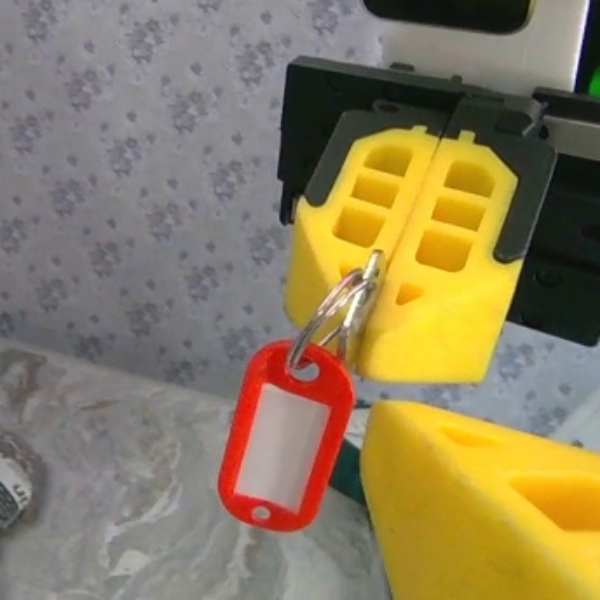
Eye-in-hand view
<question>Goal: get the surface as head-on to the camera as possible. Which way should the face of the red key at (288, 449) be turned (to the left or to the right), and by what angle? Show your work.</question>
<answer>Normal (right, down, forward): x=-0.03, y=0.30, z=-0.95
Result: turn it to the right by 4 degrees</answer>
